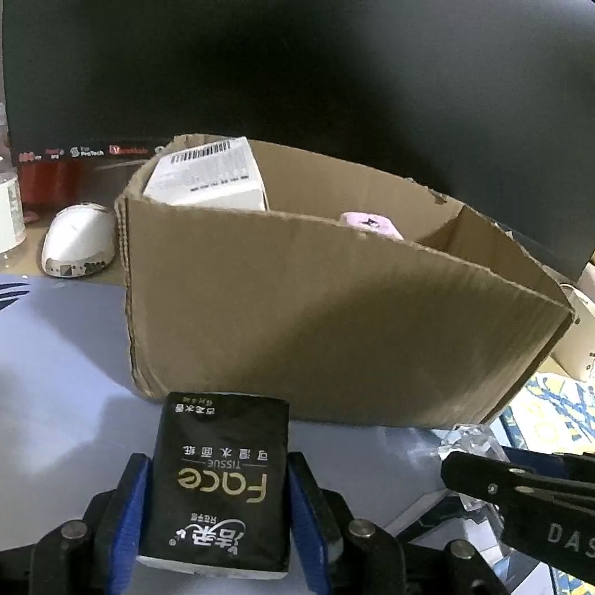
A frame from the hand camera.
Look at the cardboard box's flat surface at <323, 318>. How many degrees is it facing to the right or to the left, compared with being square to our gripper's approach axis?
Left by 6 degrees

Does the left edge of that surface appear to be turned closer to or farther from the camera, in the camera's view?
Closer

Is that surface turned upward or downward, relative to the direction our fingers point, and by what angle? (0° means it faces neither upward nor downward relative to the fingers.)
Down by 33 degrees

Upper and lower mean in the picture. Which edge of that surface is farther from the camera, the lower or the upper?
Lower

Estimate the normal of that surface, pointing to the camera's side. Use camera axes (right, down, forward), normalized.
[0.08, 0.59, -0.81]

